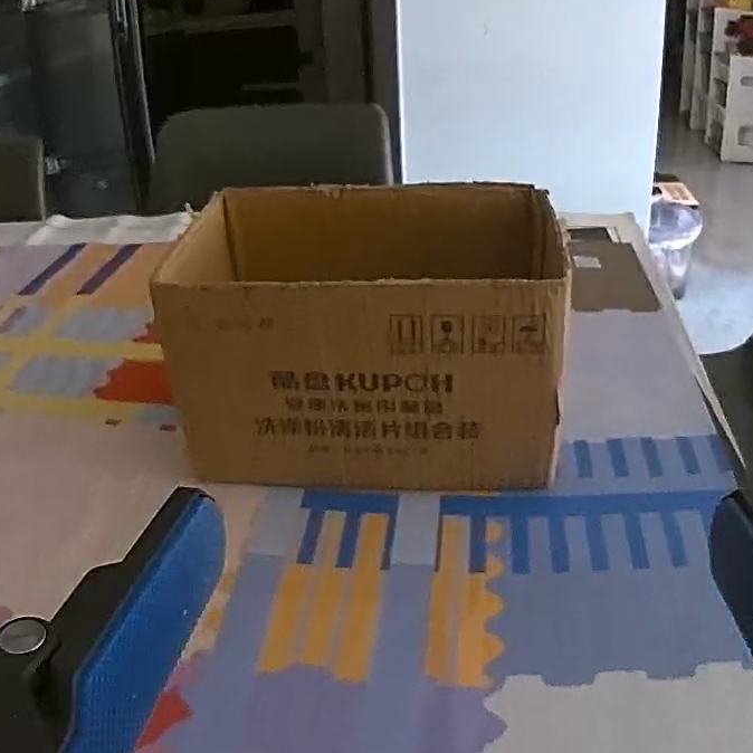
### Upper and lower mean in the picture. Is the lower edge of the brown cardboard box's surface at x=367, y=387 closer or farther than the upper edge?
farther

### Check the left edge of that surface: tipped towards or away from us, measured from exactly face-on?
away from us

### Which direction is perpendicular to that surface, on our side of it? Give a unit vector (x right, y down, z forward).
x=-0.12, y=0.59, z=-0.80

